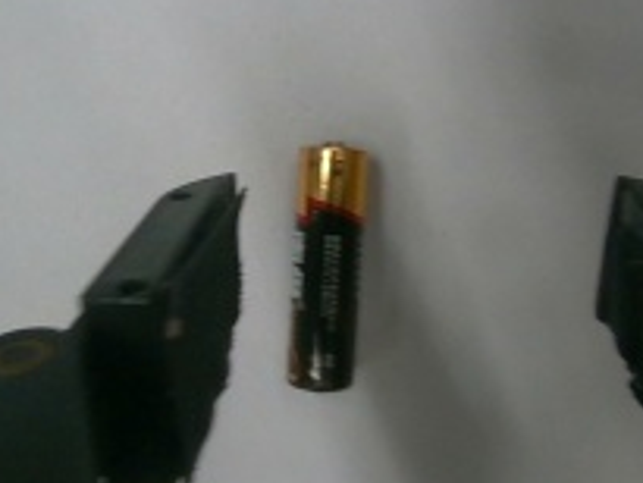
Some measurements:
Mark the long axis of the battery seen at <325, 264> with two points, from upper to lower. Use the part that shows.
<333, 142> and <317, 390>
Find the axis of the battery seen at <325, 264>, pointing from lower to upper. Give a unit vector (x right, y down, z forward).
x=0.06, y=-1.00, z=-0.08
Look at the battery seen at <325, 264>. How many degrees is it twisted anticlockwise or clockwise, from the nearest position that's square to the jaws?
3° clockwise.
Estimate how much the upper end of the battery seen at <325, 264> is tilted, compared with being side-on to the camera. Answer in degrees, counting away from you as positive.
-6
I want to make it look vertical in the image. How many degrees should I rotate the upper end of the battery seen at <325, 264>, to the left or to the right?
Turn it 4° left.
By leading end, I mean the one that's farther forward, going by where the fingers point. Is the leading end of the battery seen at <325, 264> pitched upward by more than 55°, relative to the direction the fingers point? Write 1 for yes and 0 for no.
1
